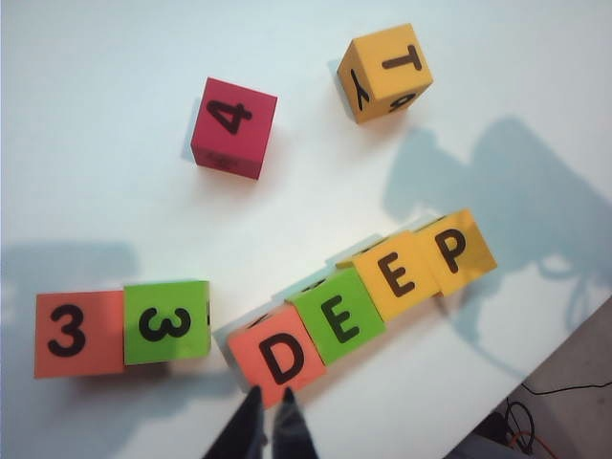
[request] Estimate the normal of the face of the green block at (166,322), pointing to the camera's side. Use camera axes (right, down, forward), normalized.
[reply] [0.18, -0.13, -0.98]
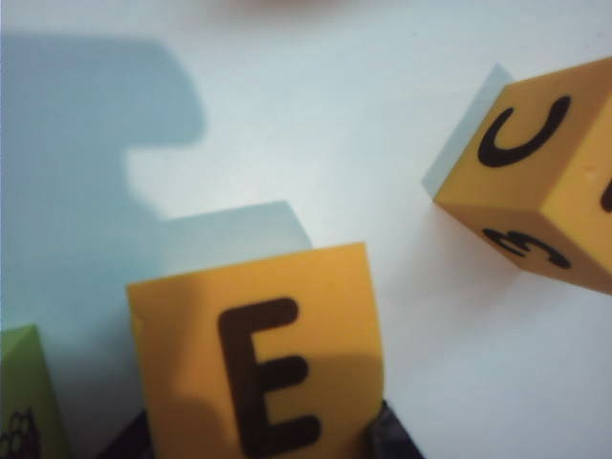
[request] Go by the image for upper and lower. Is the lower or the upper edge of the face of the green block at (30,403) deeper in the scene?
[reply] upper
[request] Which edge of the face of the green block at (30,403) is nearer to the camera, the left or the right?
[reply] left
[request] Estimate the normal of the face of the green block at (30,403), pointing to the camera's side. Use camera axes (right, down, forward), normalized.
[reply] [0.95, -0.19, 0.24]
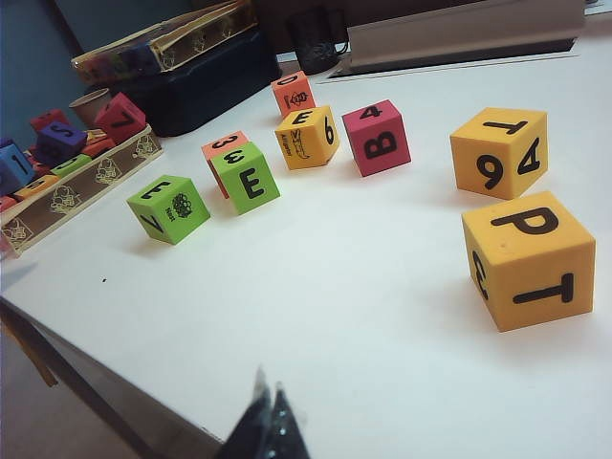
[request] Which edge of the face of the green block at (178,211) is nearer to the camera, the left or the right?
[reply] left
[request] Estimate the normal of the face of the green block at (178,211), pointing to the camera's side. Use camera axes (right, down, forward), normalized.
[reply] [0.74, 0.12, -0.66]
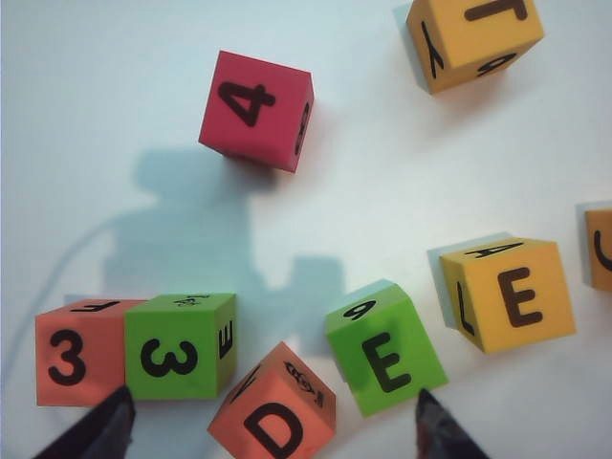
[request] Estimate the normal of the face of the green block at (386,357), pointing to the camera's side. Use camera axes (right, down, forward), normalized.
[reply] [-0.06, 0.02, -1.00]
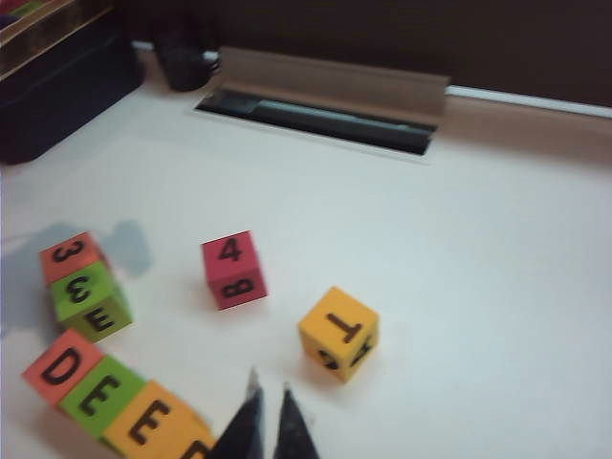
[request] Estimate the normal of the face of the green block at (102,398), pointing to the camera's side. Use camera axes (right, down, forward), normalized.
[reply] [-0.11, -0.65, -0.75]
